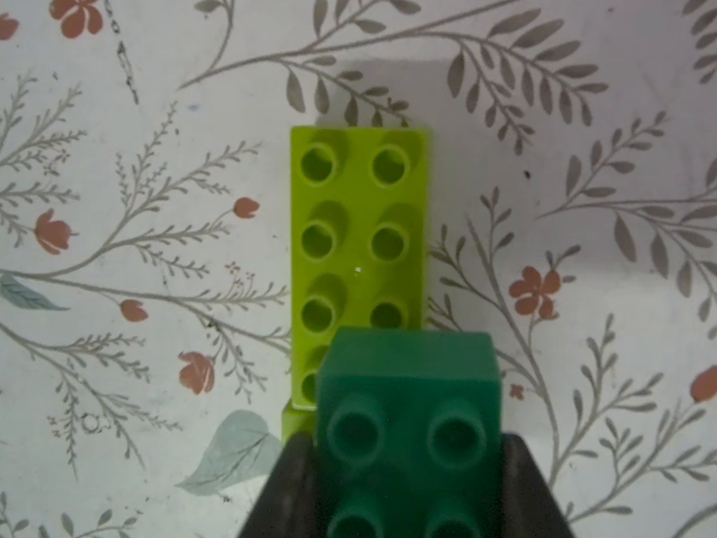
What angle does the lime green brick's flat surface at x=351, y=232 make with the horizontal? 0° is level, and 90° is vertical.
4 degrees
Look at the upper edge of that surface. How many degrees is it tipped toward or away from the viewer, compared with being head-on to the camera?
Toward the viewer by 9 degrees
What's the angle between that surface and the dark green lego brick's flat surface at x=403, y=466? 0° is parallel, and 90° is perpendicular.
3 degrees
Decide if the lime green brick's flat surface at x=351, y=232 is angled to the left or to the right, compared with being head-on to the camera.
To the left
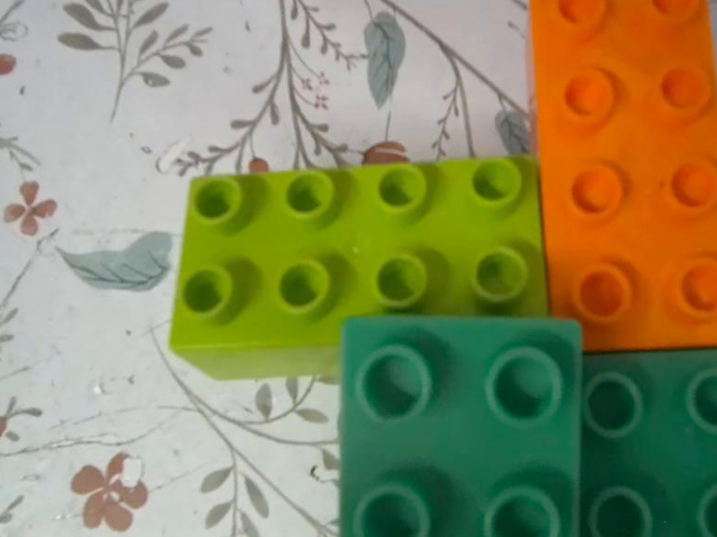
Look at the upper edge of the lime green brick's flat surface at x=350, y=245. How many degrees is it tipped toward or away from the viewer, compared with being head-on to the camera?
Away from the viewer by 20 degrees
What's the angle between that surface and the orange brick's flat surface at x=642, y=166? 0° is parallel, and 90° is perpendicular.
0 degrees
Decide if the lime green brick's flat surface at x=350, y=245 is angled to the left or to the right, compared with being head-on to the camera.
To the left
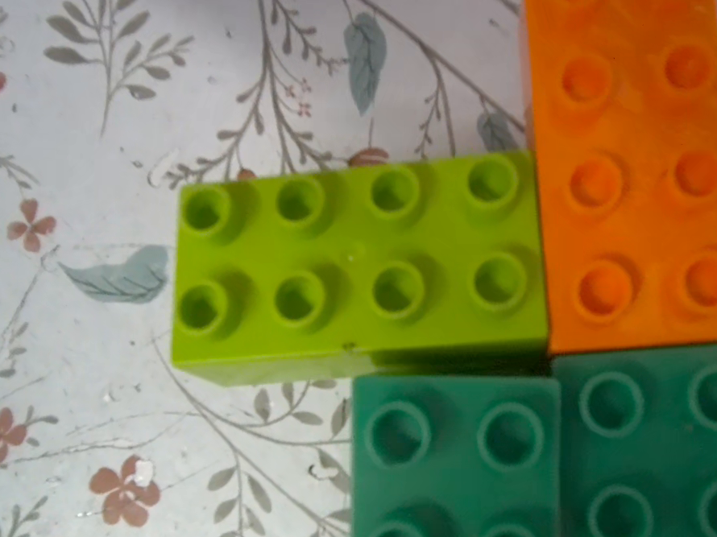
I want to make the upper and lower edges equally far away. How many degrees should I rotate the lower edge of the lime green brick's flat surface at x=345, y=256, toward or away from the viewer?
Turn it away from the viewer by 14 degrees
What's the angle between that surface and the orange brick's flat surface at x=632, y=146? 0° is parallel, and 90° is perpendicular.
2 degrees
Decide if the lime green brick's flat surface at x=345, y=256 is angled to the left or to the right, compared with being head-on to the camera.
To the left
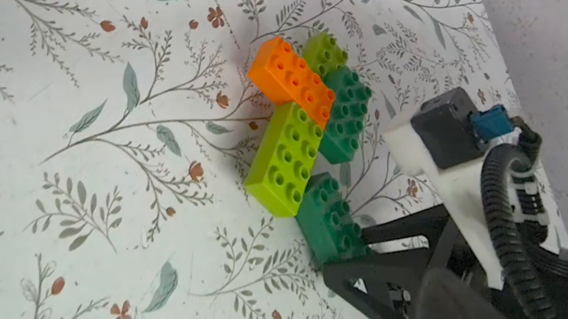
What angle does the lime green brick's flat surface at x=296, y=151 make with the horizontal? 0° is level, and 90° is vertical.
4 degrees
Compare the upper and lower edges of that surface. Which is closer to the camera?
The lower edge
